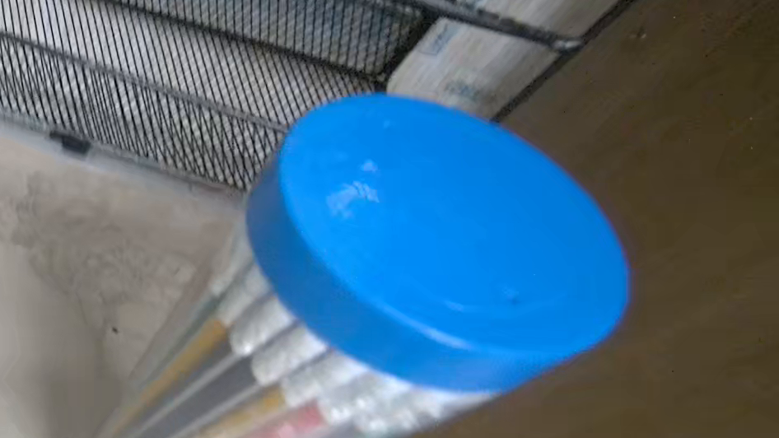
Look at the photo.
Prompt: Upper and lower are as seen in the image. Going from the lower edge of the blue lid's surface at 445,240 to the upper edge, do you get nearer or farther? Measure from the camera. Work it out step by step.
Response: Normal (right, down, forward): (0.53, -0.61, -0.59)
Result: Farther

